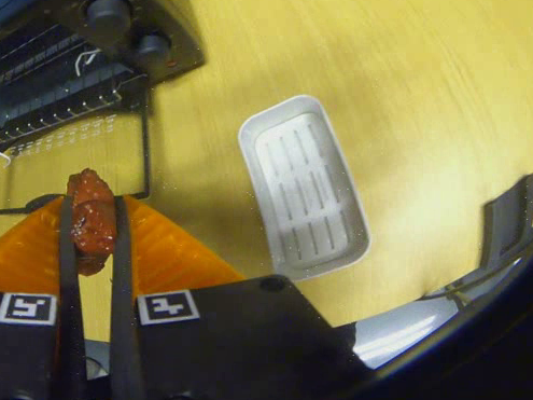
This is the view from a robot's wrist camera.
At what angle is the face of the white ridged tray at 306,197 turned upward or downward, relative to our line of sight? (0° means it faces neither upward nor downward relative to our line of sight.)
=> 0°
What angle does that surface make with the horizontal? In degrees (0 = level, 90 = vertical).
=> 1°
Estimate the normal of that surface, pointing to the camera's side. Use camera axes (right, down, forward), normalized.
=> (-0.24, 0.00, -0.97)
